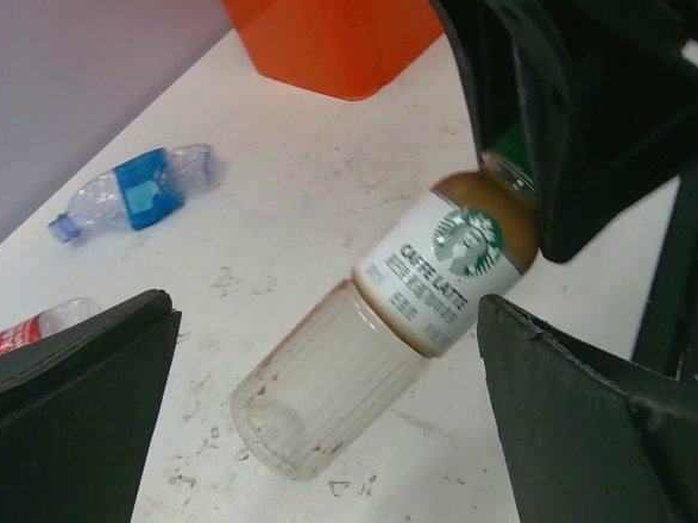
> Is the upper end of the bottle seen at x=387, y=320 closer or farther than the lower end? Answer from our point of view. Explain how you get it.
Ends: upper x=516, y=189; lower x=254, y=455
Axis, lower to upper (right, down, forward): (0.67, -0.71, -0.19)
Result: closer
